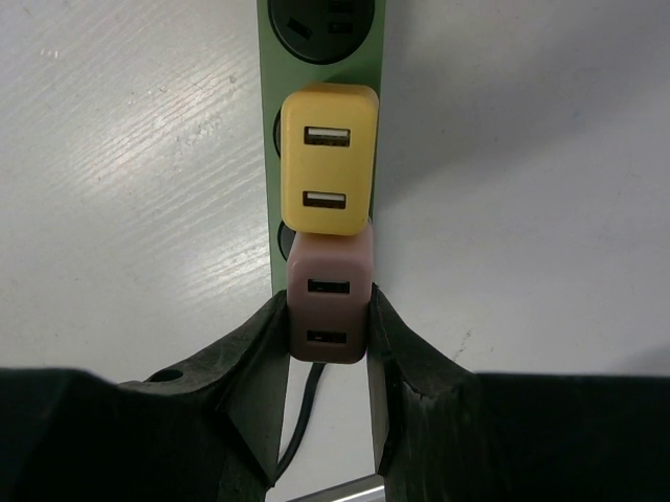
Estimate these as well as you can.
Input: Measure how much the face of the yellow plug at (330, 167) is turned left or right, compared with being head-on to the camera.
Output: 4° left
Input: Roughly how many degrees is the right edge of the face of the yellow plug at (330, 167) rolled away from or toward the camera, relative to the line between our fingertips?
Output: 1° toward the camera
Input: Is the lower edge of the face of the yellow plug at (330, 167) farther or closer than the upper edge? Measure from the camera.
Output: farther
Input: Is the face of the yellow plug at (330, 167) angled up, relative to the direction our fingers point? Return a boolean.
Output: true
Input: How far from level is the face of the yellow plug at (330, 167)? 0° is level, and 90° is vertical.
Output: 1°
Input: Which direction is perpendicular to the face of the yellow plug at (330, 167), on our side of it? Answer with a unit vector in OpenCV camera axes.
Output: (-0.06, 0.42, -0.90)
